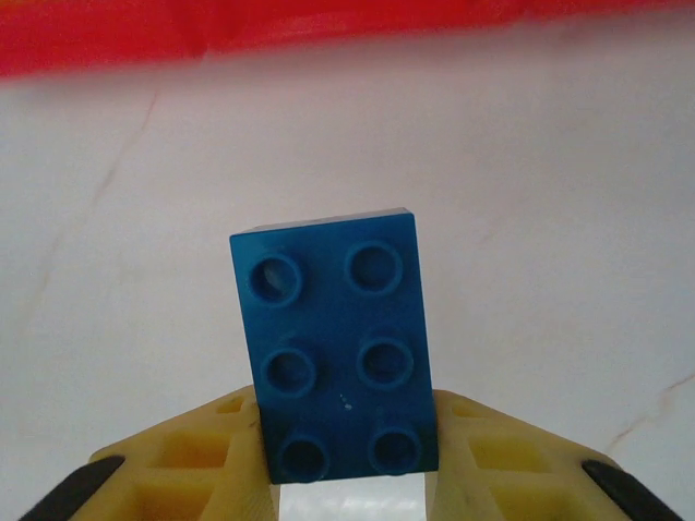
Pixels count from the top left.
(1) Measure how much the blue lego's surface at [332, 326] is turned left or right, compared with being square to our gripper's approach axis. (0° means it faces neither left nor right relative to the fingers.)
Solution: 5° left
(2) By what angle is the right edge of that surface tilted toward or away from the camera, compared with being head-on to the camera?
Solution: 7° toward
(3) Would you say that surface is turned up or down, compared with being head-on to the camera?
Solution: Down
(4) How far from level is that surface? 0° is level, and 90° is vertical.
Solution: 8°
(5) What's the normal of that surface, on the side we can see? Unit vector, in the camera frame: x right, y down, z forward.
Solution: (-0.08, 0.11, -0.99)
